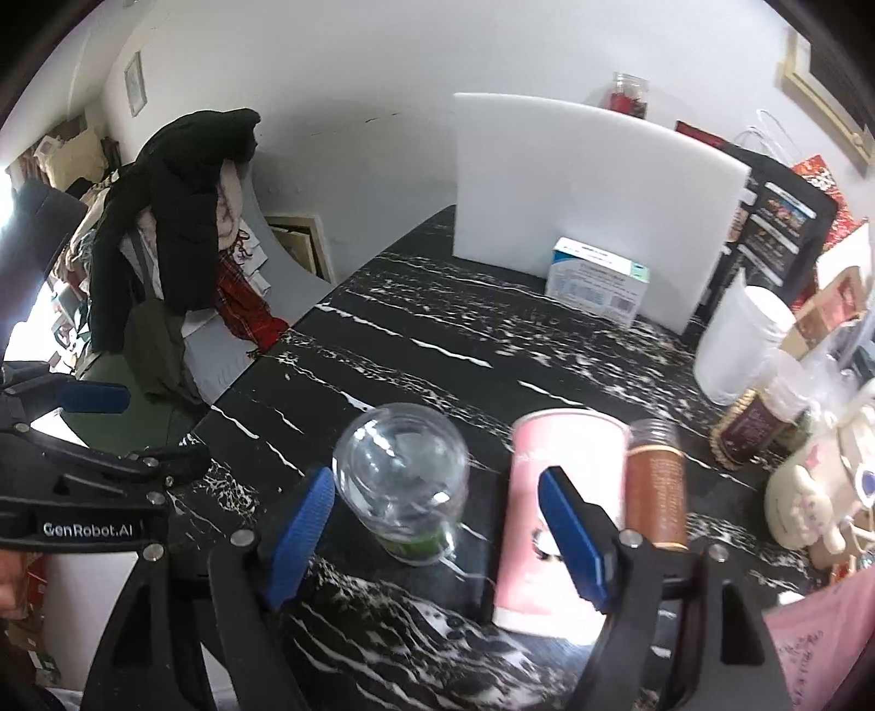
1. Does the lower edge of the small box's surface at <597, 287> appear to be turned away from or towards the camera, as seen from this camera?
Away
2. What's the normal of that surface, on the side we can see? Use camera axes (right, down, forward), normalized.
x=-0.52, y=0.62, z=-0.59
